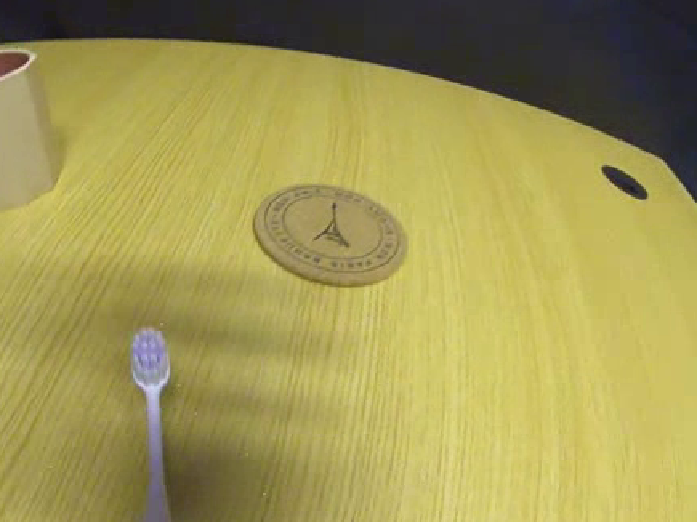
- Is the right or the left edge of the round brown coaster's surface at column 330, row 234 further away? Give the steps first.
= Normal (right, down, forward): (0.24, -0.69, -0.68)
Result: The right edge
